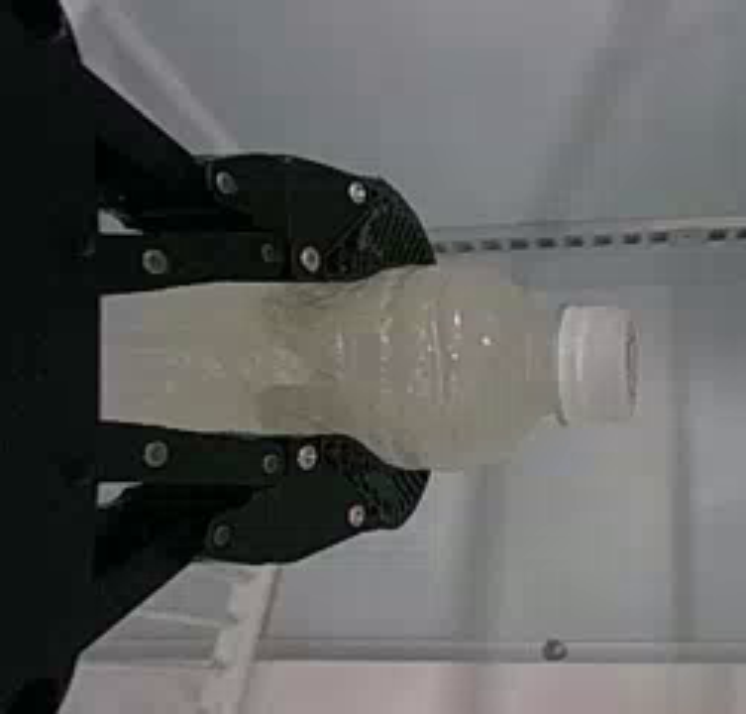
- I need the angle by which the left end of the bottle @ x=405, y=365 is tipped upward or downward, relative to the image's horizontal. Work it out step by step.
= Ends: left x=113, y=366; right x=634, y=364
Result: 0°
